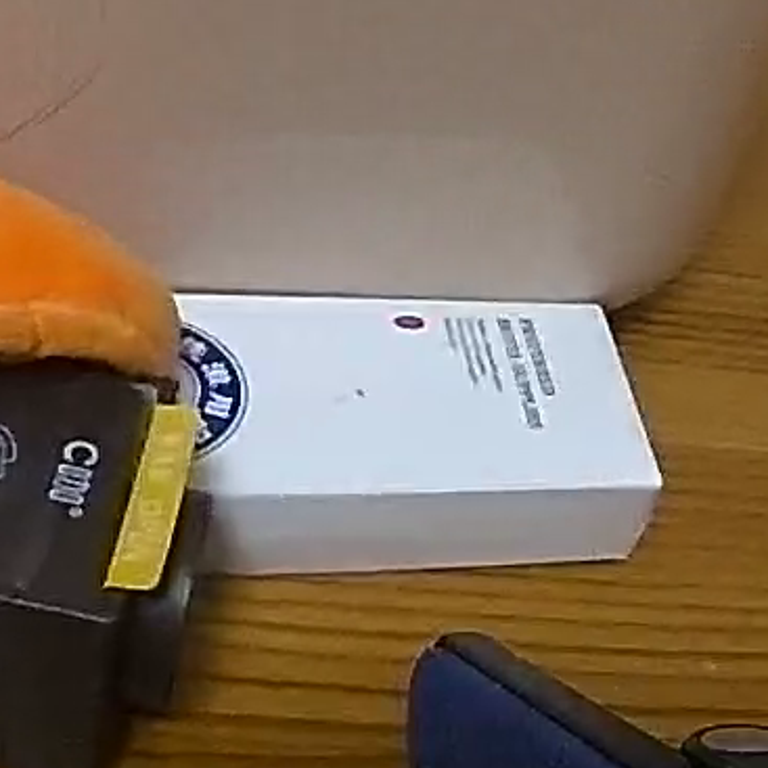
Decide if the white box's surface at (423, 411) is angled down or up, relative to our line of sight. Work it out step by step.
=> Normal (right, down, forward): [0.19, -0.66, -0.72]
Result: up
